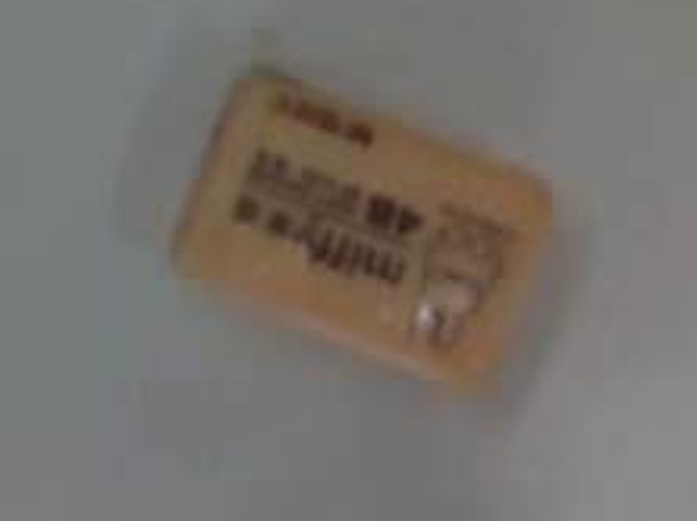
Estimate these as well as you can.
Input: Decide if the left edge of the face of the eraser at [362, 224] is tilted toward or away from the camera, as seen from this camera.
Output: toward
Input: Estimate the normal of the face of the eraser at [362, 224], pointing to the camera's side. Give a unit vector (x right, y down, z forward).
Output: [0.22, 0.08, -0.97]
